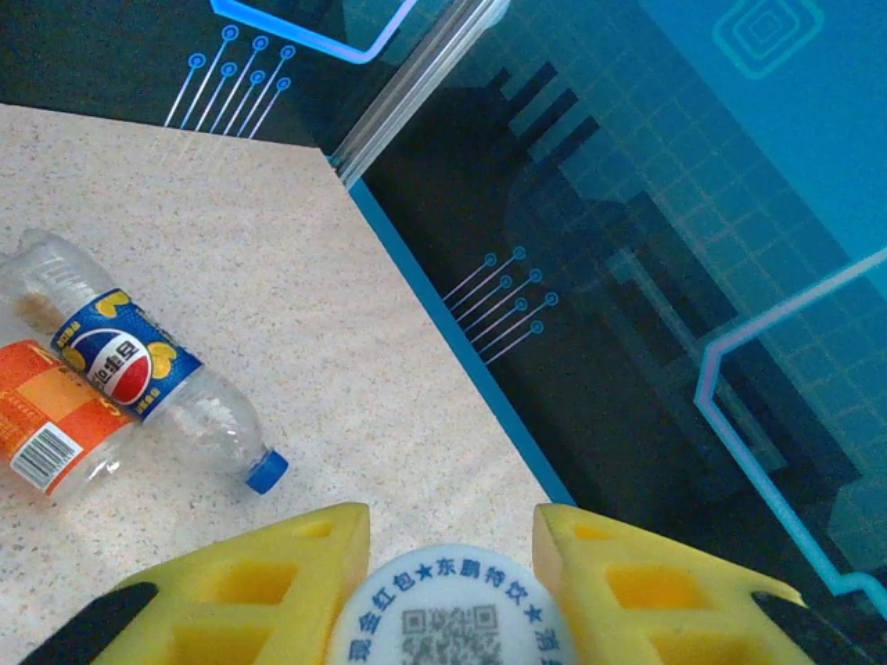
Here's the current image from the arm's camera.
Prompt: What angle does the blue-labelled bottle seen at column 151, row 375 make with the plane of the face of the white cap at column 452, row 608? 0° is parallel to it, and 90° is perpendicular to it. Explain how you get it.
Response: Ends: left column 3, row 247; right column 275, row 482
Axis, right to left (right, down, forward): [-0.68, -0.70, -0.23]
Other normal: [0.02, -0.81, -0.59]
Result: 44 degrees

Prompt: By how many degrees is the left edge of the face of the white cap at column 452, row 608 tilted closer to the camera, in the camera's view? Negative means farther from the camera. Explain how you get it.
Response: Normal (right, down, forward): [0.02, -0.81, -0.59]
Result: 2

